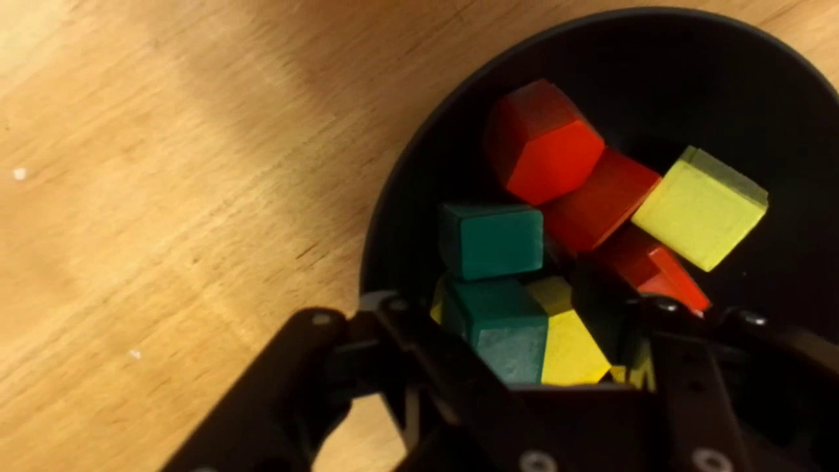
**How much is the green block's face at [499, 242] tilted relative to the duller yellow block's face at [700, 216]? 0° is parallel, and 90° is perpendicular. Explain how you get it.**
Normal (right, down, forward): [0.23, 0.26, -0.94]
Other normal: [-0.42, 0.22, -0.88]
Result: 38 deg

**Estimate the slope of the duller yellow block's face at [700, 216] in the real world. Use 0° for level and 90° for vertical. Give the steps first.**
Normal (right, down, forward): [-0.42, 0.22, -0.88]
Up: [0.07, 0.28, -0.96]
Result: 29 deg

